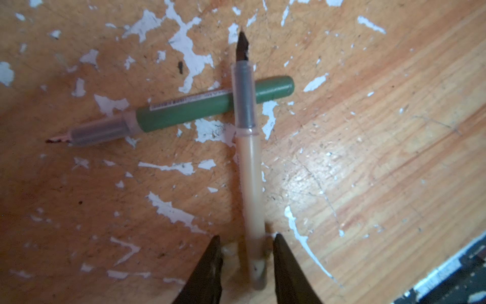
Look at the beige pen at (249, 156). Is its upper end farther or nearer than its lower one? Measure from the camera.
Nearer.

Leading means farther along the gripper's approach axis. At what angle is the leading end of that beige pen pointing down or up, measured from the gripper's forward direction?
Up by 73°.

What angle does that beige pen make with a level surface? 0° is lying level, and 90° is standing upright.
7°.

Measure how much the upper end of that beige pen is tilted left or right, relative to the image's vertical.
Left by 5°.

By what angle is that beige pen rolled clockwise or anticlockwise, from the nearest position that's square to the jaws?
Anticlockwise by 5°.

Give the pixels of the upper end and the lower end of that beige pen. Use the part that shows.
(239, 32) and (260, 289)

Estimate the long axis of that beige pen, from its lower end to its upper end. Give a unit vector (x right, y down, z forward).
x=-0.09, y=-0.97, z=-0.20

